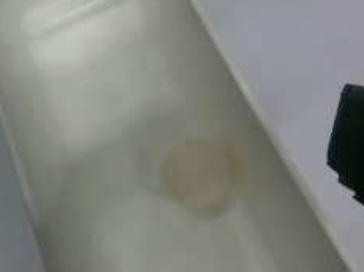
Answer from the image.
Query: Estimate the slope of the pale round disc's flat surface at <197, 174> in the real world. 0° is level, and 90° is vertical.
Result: 3 degrees
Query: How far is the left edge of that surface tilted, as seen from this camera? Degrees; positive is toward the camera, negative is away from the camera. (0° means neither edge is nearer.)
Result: 3
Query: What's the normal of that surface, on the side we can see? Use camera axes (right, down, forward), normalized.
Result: [0.01, -0.12, -0.99]
